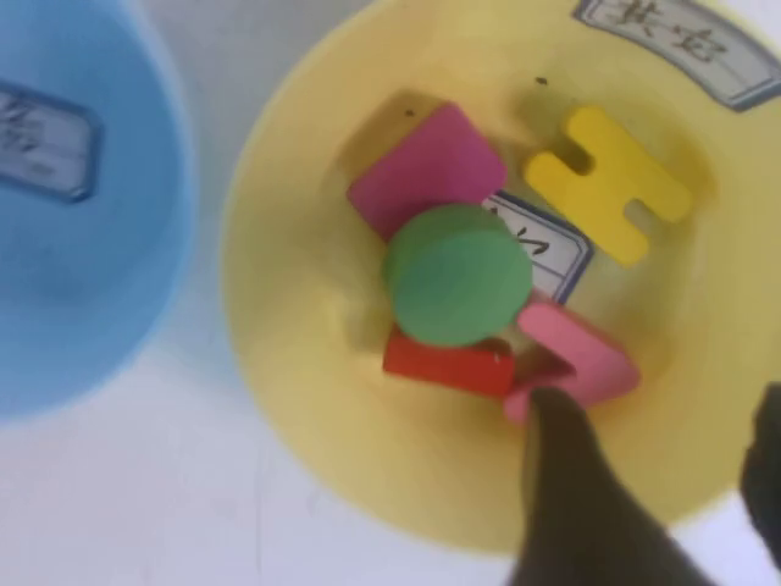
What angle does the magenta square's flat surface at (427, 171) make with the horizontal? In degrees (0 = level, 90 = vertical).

4°.

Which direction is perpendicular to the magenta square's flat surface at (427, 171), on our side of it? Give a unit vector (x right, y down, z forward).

(-0.04, 0.26, -0.97)

